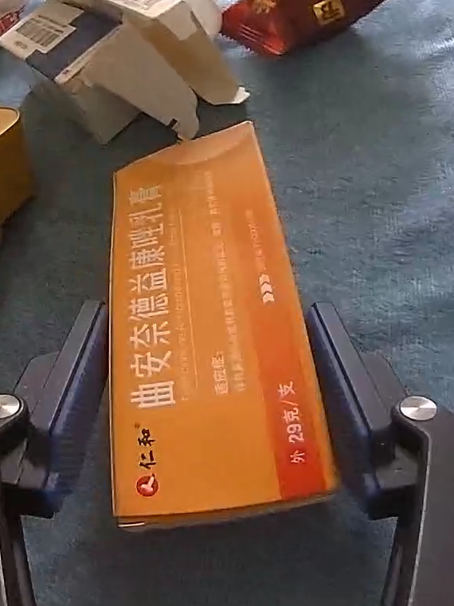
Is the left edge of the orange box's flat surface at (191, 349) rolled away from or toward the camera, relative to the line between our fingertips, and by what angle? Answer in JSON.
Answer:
{"direction": "away", "degrees": 10}
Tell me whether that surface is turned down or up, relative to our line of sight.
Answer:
Up
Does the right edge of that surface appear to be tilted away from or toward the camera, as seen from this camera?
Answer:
Toward
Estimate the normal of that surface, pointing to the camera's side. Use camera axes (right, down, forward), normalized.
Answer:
[-0.13, -0.47, -0.88]
